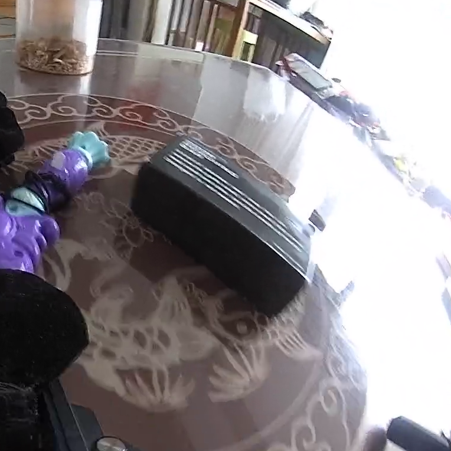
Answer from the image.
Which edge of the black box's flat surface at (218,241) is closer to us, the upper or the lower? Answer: upper
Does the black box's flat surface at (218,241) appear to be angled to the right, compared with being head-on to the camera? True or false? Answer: false
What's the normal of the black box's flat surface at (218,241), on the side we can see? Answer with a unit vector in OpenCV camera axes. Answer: x=-0.33, y=0.43, z=-0.84
